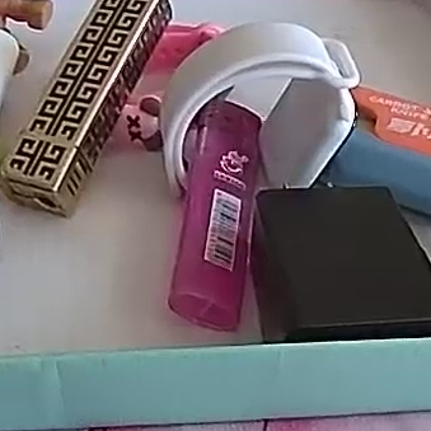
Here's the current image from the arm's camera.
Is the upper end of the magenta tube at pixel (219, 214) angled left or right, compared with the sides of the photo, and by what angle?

8 deg right

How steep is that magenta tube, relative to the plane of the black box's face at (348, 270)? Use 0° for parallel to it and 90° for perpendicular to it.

10 deg

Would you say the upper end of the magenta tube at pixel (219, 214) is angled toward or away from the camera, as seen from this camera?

away

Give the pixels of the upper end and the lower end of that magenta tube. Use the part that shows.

(234, 100) and (203, 327)

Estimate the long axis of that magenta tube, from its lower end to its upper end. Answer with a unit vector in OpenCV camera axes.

[0.11, -0.73, 0.68]

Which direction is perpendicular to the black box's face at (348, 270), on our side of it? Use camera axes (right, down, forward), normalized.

[0.06, -0.79, -0.61]

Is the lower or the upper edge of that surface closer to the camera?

lower

